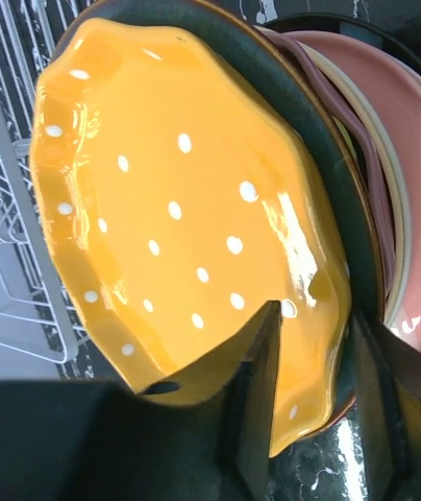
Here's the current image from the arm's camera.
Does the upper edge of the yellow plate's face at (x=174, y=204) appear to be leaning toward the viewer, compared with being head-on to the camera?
Yes.
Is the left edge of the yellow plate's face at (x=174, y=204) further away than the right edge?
Yes.
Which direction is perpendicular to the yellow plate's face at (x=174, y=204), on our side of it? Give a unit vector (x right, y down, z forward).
x=-0.73, y=0.37, z=-0.57
